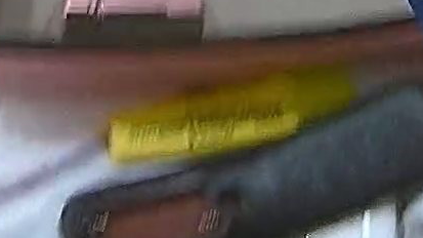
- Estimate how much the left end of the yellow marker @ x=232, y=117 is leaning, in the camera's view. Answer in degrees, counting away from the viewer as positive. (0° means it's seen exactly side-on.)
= -13
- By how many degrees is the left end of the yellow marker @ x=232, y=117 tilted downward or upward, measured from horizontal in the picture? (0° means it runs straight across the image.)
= 14° down
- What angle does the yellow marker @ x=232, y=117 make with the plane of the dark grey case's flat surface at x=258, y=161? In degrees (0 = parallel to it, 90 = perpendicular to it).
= 8°
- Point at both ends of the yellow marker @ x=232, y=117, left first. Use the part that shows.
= x=106, y=143 and x=356, y=81
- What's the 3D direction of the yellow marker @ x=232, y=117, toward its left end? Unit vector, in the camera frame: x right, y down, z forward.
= x=-0.96, y=0.22, z=-0.18
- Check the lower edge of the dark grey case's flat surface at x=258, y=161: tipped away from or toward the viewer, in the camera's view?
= Toward
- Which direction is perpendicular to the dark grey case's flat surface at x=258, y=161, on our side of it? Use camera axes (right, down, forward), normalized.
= x=-0.02, y=-0.24, z=-0.97
